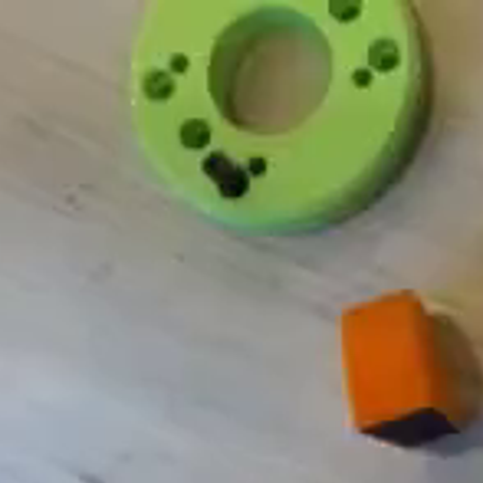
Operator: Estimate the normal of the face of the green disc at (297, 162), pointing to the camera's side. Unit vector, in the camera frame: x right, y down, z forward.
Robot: [-0.26, -0.24, -0.94]
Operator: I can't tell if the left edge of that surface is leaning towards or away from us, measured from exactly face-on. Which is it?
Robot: Away.
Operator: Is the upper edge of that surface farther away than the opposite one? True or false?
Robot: True.
